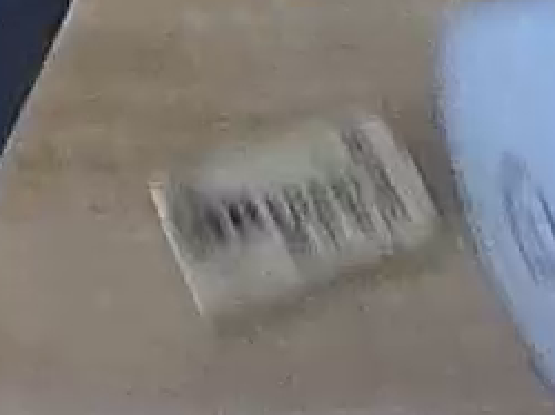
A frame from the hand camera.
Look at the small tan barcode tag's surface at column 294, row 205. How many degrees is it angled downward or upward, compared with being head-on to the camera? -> Upward by 23 degrees
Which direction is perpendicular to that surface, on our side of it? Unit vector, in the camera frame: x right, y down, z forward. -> (-0.04, -0.39, -0.92)
